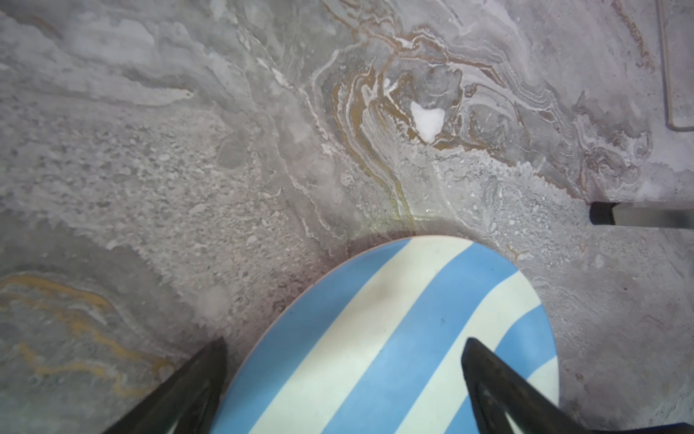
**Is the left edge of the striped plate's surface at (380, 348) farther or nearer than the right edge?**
nearer

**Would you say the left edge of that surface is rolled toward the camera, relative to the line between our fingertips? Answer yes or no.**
yes

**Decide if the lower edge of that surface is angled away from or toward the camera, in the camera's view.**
away

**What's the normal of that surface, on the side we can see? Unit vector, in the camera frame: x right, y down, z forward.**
(0.36, 0.09, -0.93)

